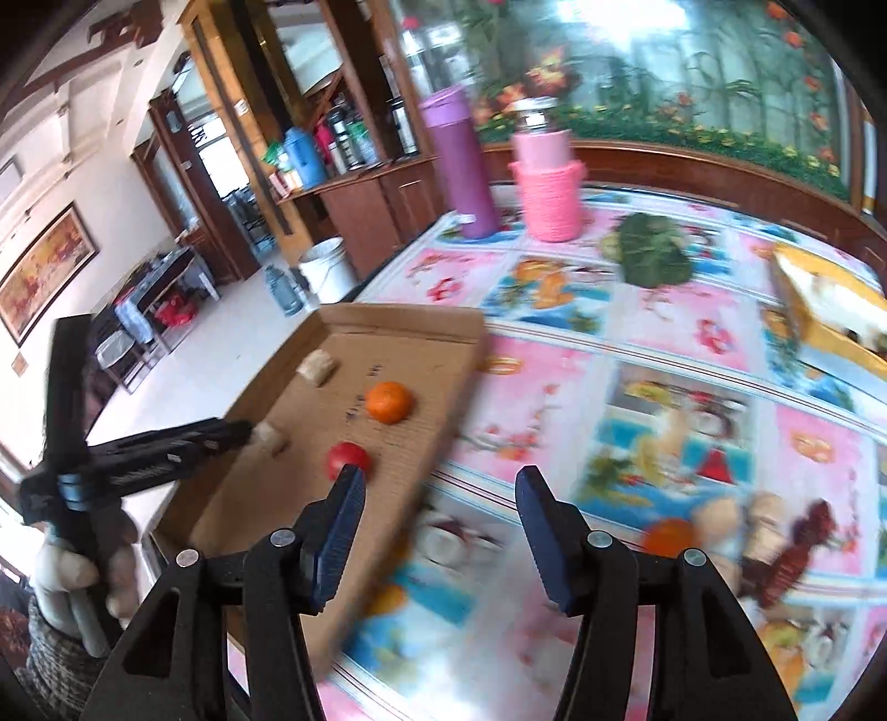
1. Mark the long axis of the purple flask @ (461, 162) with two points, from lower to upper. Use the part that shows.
(481, 238) and (438, 89)
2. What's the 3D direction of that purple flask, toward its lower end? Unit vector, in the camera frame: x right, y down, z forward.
[0.27, 0.70, 0.66]
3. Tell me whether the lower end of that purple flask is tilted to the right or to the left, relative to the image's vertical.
to the right
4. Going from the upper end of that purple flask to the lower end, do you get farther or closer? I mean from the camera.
farther
